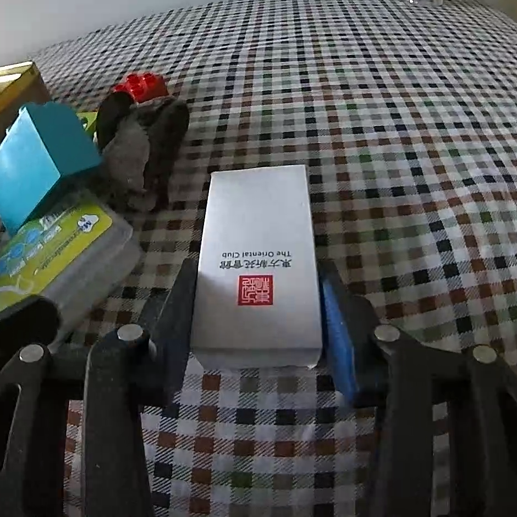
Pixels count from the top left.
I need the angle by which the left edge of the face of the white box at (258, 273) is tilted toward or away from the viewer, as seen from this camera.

Away from the viewer by 7°.

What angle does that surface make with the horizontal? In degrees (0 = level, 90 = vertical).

1°.

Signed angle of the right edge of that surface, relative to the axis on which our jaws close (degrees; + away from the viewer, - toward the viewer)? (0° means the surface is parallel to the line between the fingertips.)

-7

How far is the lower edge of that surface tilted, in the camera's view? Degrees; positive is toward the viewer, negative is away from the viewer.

27

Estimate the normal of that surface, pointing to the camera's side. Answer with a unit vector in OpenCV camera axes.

x=-0.11, y=-0.49, z=-0.86

